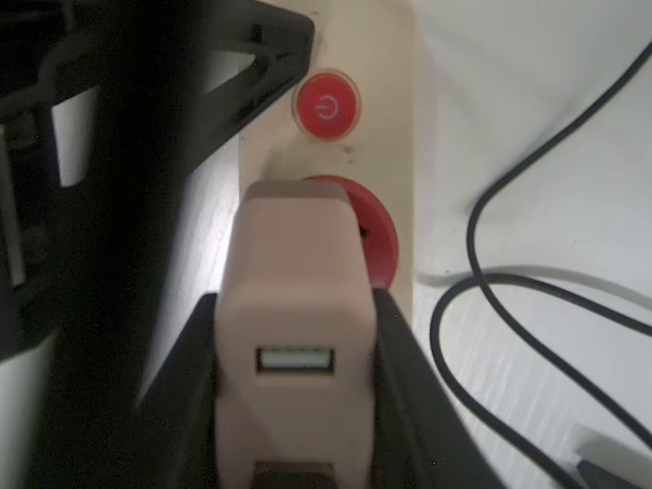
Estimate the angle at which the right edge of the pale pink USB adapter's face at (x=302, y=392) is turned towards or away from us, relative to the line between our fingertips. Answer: 1 degree away from us
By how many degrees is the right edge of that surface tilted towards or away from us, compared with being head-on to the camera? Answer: 3 degrees away from us
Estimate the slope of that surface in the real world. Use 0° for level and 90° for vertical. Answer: 6 degrees
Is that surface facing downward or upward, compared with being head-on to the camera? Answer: Downward
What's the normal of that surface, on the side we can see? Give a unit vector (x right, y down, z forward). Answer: x=0.08, y=0.33, z=-0.94
